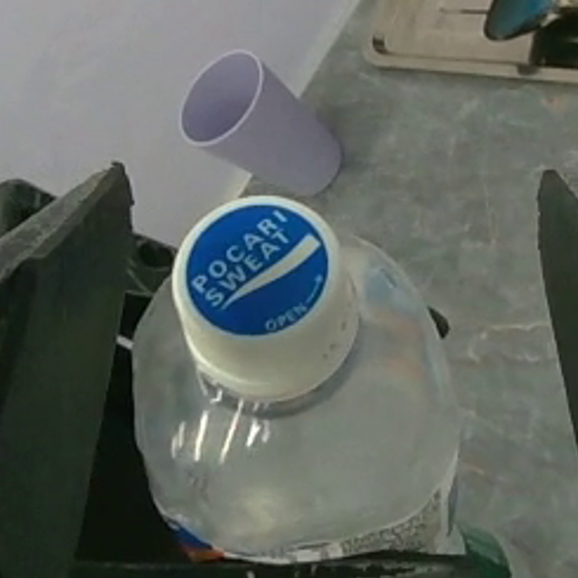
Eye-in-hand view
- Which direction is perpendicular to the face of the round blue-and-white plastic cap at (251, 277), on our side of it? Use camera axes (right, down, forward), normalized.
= [-0.06, -0.41, -0.91]
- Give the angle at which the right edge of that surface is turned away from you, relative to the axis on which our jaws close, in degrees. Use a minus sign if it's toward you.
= 0
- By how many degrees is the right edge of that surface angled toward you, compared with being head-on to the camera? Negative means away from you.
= 6
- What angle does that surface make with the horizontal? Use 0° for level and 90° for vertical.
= 34 degrees
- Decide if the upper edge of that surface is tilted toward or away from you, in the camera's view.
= away
